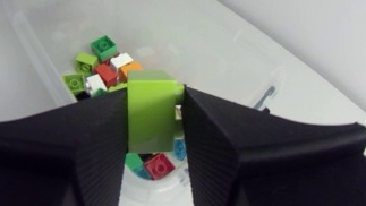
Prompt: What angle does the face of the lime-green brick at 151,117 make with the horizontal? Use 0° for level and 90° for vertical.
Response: 50°

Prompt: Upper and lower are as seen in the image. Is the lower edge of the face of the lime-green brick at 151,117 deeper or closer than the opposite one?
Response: deeper

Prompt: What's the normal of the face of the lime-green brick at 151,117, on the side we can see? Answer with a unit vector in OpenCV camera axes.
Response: (0.14, 0.29, -0.95)

